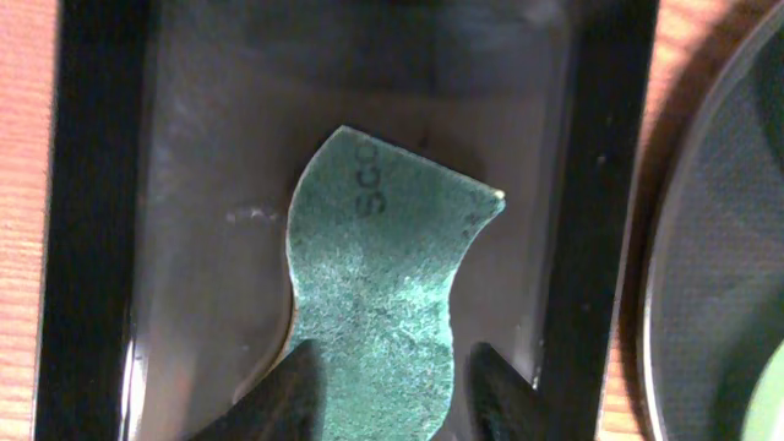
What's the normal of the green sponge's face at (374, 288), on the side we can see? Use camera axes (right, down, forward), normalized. [0.03, 0.05, -1.00]
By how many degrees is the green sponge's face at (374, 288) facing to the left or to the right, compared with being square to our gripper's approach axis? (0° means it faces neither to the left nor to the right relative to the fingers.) 2 degrees right
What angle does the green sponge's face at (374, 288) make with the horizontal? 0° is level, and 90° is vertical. 7 degrees
